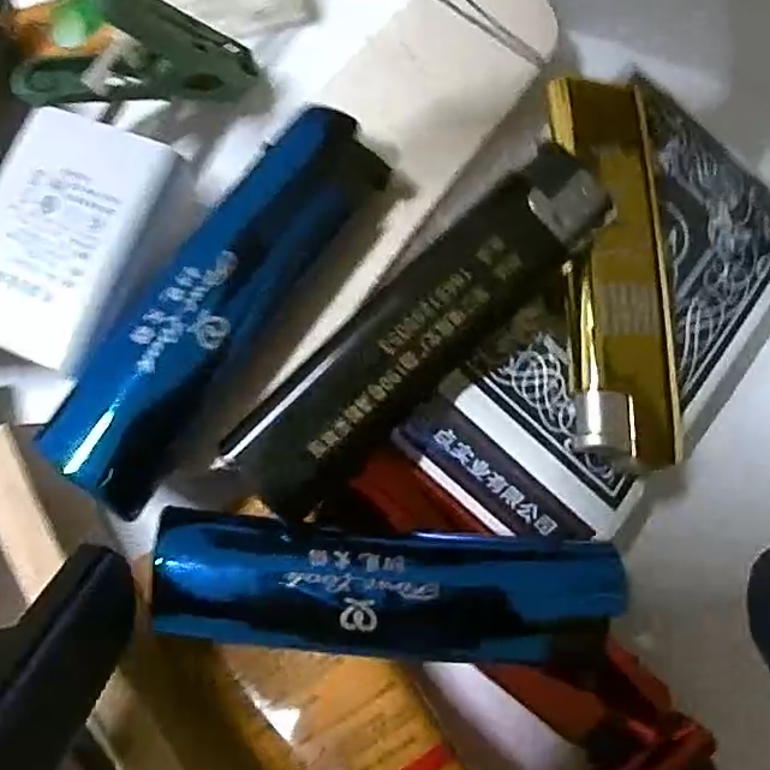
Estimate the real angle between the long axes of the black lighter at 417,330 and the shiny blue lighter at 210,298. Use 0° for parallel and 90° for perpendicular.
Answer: 16 degrees
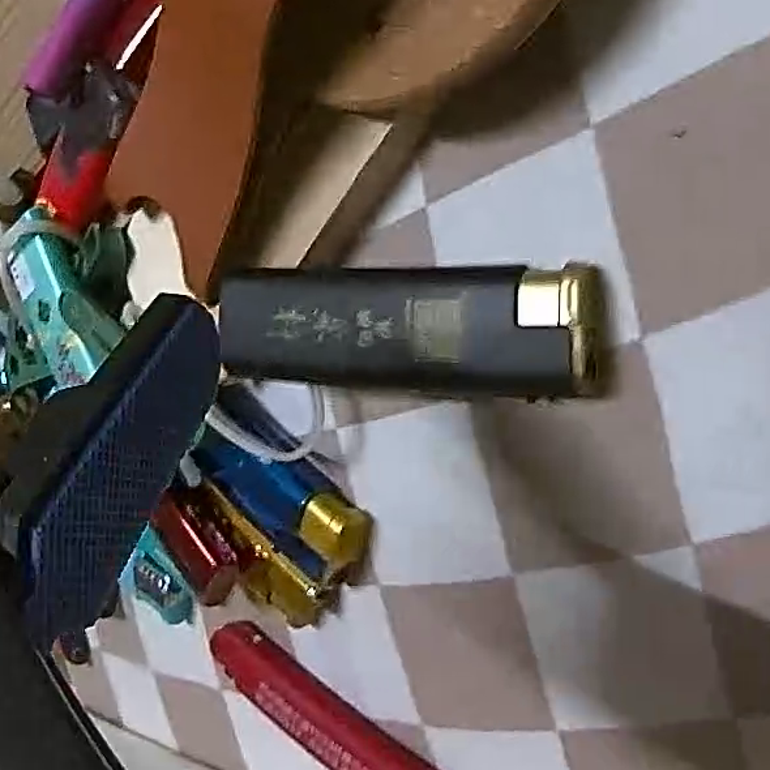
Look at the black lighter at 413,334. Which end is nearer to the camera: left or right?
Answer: right
